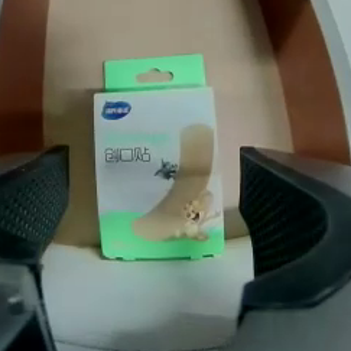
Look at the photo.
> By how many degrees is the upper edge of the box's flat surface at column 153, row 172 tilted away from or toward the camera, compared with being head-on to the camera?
Toward by 16 deg
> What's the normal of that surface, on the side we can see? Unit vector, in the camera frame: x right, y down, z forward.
(0.03, 0.29, -0.96)
